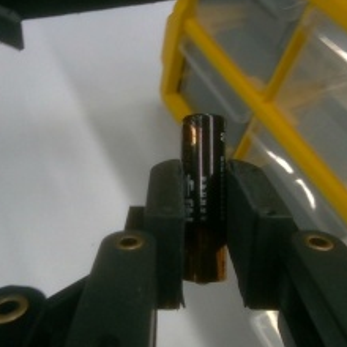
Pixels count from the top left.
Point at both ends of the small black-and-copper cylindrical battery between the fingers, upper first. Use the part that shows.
[205, 113] and [206, 283]
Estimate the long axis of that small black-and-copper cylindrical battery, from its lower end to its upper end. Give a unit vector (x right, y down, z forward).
x=0.00, y=-1.00, z=0.03
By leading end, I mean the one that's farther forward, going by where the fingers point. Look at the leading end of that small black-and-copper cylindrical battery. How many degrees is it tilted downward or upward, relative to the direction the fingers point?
upward by 69°
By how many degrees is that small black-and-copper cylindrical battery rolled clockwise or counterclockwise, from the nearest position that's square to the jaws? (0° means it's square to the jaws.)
0°
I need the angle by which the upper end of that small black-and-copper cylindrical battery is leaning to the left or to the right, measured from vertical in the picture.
0°
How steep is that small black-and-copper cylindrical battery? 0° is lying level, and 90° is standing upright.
32°
